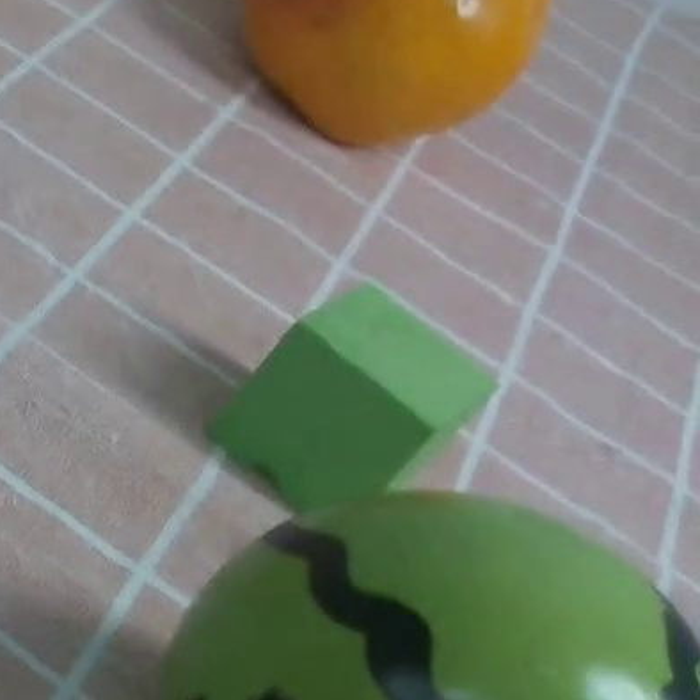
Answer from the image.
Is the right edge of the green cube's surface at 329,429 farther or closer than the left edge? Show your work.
Normal (right, down, forward): x=-0.37, y=0.26, z=-0.89
Result: Closer.

